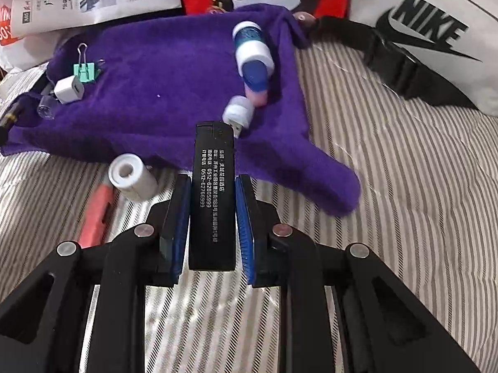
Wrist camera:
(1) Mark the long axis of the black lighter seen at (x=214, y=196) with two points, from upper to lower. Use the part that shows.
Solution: (x=216, y=121) and (x=211, y=271)
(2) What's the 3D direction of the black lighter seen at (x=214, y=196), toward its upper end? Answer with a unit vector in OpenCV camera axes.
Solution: x=-0.04, y=-0.93, z=0.37
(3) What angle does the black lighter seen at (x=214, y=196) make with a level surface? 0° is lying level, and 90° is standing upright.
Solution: 5°
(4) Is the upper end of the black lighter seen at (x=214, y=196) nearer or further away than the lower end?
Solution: further away
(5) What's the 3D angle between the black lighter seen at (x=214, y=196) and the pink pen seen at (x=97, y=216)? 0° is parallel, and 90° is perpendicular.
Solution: 6°
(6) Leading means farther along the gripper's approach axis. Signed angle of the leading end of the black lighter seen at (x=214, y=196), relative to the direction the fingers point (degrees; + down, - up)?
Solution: -38
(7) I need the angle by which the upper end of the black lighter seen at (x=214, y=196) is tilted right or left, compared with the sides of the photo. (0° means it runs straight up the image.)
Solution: right by 2°
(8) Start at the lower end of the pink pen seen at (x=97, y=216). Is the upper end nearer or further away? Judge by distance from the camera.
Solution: further away
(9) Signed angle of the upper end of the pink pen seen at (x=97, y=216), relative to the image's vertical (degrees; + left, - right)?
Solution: -16
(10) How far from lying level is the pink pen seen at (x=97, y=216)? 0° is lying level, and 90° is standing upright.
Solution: 0°
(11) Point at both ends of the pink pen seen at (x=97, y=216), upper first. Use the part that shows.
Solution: (x=107, y=183) and (x=88, y=249)
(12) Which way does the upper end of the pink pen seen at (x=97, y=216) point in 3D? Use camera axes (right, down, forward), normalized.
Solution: x=0.01, y=-0.89, z=0.45
